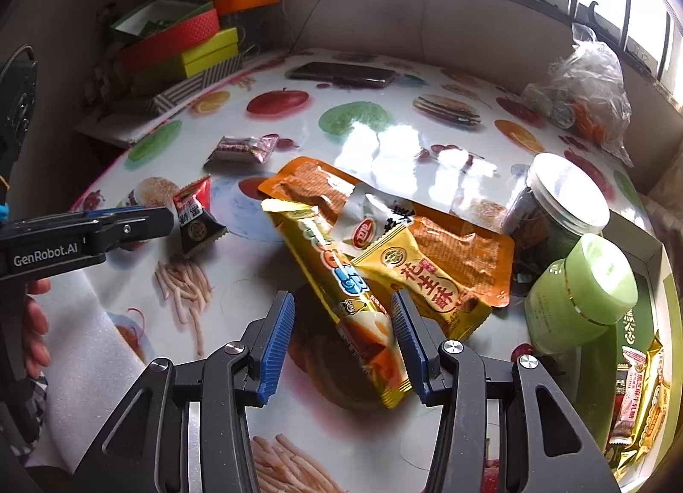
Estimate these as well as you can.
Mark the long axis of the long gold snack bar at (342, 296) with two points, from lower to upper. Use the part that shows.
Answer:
(408, 398) and (280, 191)
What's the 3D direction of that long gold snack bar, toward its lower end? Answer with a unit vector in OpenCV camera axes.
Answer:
(0.50, 0.75, -0.44)
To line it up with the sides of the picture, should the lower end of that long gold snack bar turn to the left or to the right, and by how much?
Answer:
Turn it 32° left.
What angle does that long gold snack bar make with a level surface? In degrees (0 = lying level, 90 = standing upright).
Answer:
4°.
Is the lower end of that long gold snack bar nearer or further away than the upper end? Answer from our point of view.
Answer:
Nearer.
